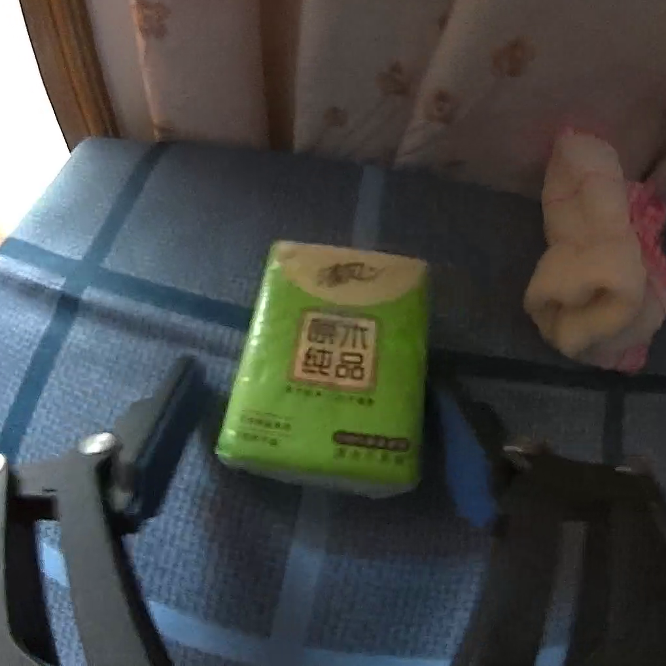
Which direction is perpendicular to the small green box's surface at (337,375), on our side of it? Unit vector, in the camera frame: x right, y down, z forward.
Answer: x=0.04, y=-0.41, z=-0.91
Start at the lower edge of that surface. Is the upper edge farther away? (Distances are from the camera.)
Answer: yes
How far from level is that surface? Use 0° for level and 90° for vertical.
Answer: 4°
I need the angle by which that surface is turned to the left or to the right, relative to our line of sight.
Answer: to the right by 3°
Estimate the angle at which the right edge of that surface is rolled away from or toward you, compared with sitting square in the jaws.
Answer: toward me by 1°
